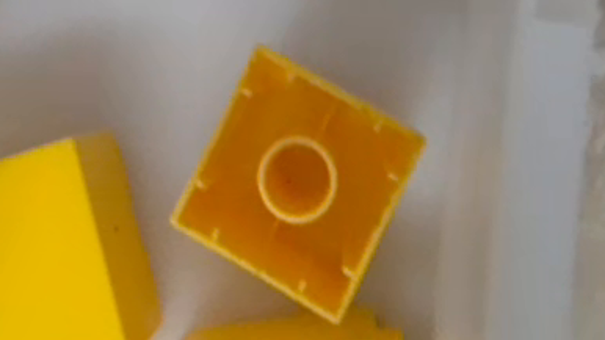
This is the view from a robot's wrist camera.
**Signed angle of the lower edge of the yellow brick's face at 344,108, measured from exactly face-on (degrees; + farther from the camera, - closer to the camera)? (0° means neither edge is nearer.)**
3

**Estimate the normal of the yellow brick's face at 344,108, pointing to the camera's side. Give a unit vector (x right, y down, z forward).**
(-0.02, 0.10, -0.99)

